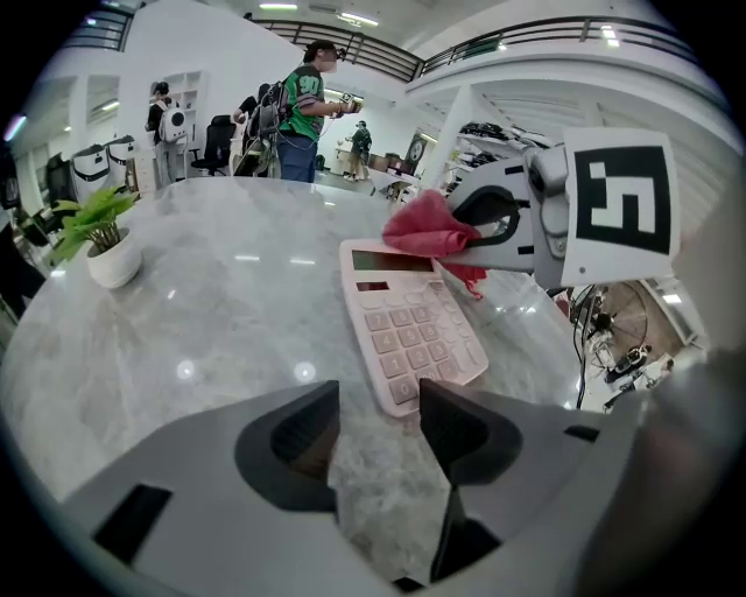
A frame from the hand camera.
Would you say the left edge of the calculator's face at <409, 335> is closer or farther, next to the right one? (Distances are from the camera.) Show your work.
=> Normal (right, down, forward): [0.33, -0.57, -0.75]
Result: Closer.
